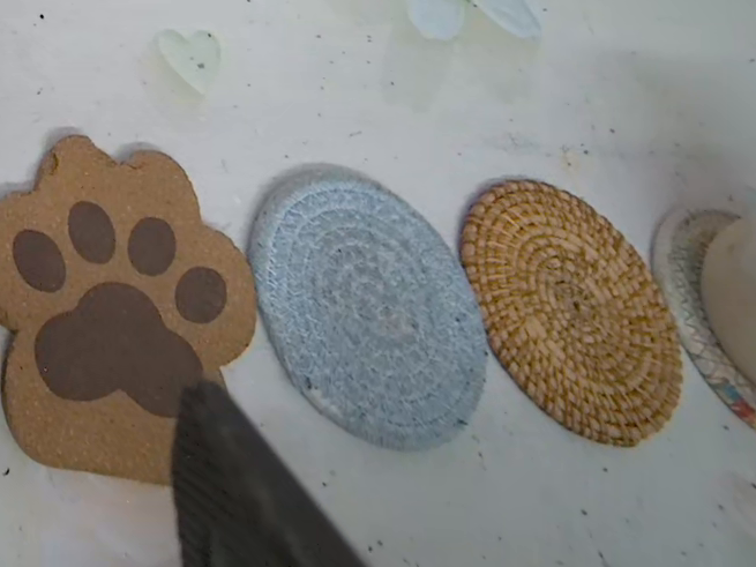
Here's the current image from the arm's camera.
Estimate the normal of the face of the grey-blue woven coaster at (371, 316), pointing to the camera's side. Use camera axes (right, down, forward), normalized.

(0.60, -0.25, -0.76)

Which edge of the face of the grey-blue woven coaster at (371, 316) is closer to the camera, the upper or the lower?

Lower.

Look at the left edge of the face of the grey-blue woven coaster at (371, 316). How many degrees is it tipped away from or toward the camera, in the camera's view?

Toward by 38°.

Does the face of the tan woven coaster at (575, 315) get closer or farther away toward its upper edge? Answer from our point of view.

Farther away.

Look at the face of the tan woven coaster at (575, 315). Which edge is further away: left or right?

Right.

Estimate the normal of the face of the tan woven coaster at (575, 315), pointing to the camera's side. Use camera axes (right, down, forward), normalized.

(0.61, -0.26, -0.75)

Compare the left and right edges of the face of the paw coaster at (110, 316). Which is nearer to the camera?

Left.

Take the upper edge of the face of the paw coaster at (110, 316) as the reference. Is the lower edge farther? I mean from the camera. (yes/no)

No.

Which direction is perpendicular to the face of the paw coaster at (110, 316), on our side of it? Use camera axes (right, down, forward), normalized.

(0.61, -0.25, -0.75)

